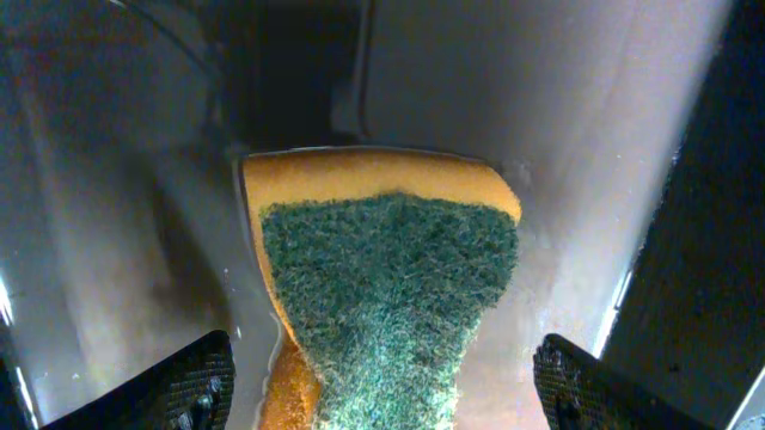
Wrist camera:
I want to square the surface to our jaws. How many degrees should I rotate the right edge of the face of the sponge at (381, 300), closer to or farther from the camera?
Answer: Turn it 10° closer to the camera
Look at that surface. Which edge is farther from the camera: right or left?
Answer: The right edge
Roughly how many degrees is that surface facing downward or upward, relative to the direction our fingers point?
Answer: 8° upward
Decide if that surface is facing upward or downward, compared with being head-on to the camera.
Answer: Downward
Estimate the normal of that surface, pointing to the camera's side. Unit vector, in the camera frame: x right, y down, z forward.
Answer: (0.15, 0.31, -0.94)
